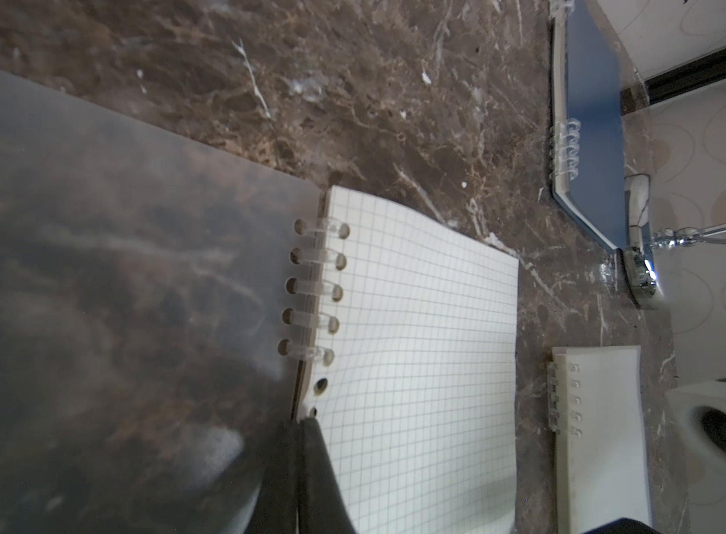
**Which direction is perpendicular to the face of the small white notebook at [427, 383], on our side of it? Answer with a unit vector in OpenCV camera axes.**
[0.70, -0.06, -0.72]

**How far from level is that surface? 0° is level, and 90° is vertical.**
1°.

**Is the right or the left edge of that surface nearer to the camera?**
The left edge.

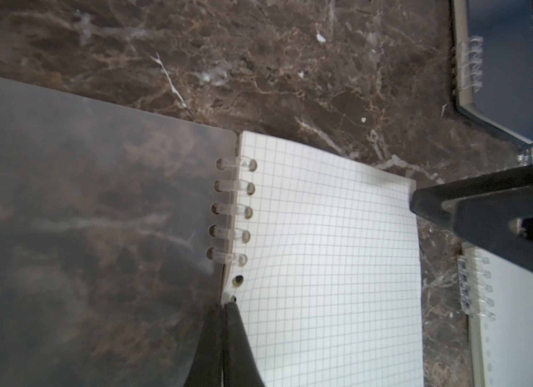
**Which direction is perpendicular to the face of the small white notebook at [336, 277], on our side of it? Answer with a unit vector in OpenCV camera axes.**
[0.54, -0.07, -0.84]

